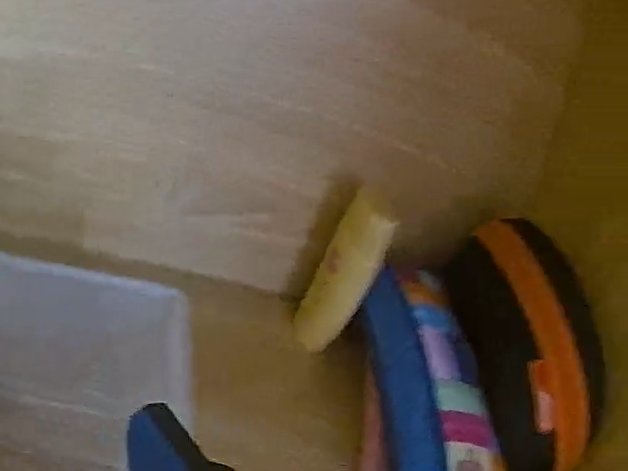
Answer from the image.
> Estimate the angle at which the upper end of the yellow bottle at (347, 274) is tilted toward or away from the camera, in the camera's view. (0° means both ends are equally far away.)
29° toward
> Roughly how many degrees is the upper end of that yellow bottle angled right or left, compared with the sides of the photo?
29° right
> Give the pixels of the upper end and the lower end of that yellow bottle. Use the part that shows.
(384, 198) and (304, 346)
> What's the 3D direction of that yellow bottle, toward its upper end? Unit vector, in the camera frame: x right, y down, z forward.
x=0.41, y=-0.79, z=-0.46
